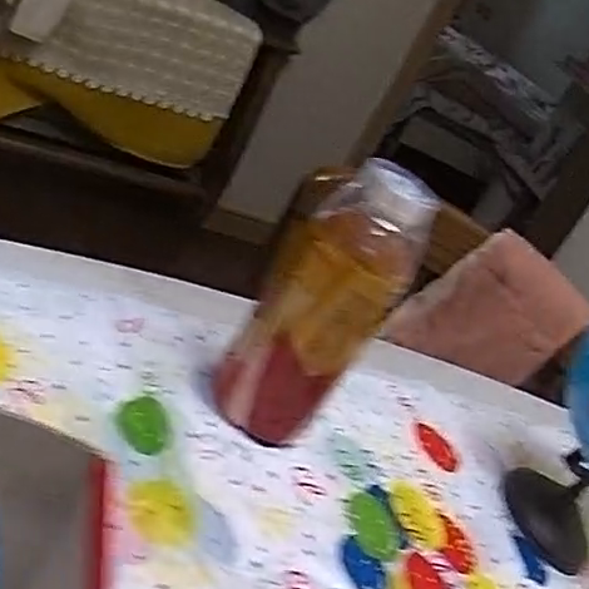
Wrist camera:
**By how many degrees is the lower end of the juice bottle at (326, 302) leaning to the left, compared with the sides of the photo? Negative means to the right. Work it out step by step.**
Ends: lower (238, 429); upper (409, 174)
Result: 34

